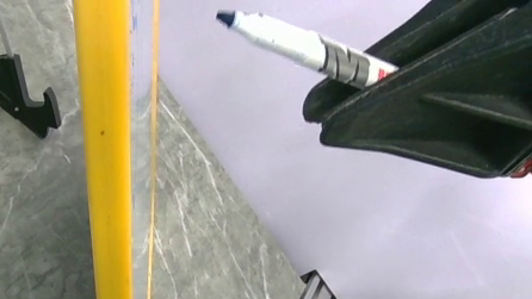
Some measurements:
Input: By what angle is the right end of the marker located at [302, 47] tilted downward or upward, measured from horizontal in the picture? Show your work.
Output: Ends: right [390, 82]; left [217, 13]
Result: 22° down.
